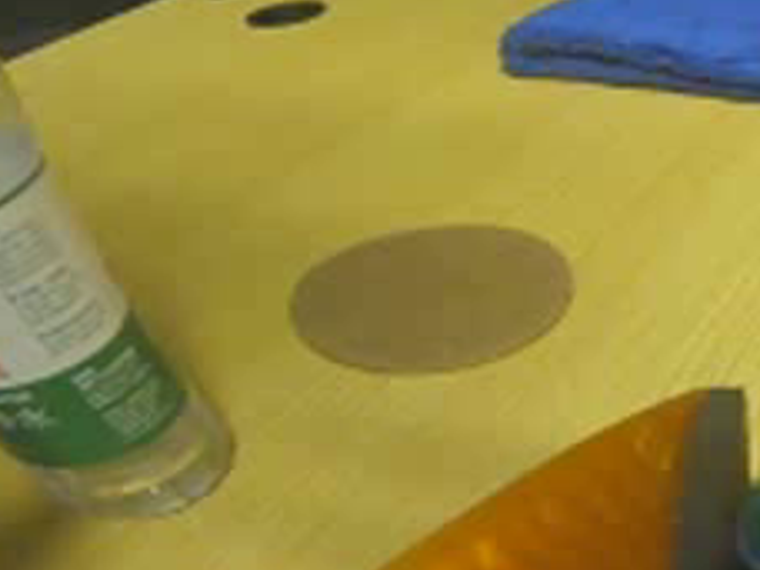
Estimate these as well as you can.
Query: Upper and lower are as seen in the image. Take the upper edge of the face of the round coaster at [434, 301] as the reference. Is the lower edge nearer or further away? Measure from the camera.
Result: Nearer.
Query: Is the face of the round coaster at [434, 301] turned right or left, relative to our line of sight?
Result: Left.
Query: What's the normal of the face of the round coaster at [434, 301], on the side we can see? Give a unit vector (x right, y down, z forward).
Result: [-0.21, -0.80, -0.57]
